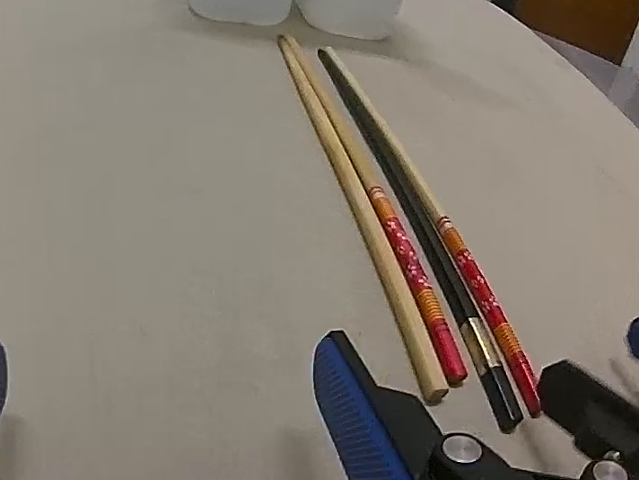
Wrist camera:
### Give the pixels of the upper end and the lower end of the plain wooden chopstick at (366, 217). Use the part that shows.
(279, 36) and (437, 402)

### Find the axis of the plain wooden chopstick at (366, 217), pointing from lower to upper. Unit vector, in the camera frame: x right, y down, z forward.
(-0.25, -0.72, 0.65)

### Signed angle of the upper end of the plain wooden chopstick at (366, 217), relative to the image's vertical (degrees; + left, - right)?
23

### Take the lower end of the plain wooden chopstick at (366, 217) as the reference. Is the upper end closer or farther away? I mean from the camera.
farther away

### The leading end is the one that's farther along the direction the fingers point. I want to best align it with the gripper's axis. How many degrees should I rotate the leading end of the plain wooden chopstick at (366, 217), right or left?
turn it right by 2°

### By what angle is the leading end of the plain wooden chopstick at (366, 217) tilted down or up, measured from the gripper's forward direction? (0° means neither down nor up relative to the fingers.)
up by 26°

